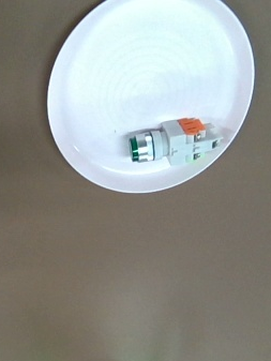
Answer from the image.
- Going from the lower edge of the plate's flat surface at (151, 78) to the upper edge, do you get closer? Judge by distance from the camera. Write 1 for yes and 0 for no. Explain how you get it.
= Normal (right, down, forward): x=0.18, y=0.48, z=-0.86
Result: 1
